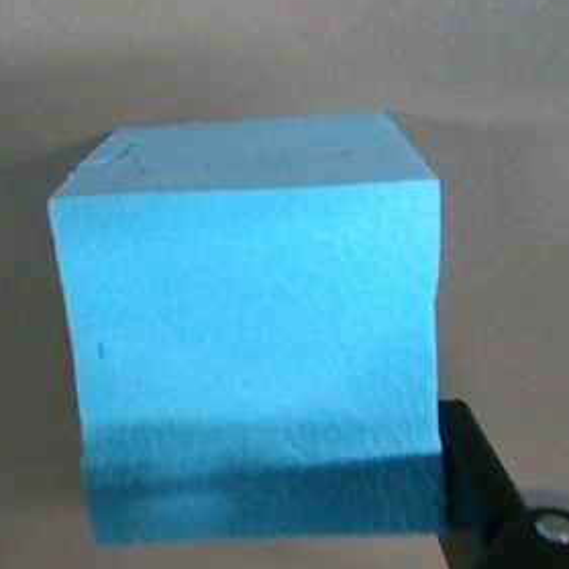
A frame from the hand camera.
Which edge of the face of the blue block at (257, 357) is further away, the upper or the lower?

Lower

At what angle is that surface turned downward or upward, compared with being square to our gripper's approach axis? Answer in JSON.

{"direction": "down", "degrees": 3}

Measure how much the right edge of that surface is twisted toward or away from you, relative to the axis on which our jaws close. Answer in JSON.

{"direction": "toward", "degrees": 1}

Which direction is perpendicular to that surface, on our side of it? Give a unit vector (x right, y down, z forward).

x=0.04, y=0.35, z=-0.94

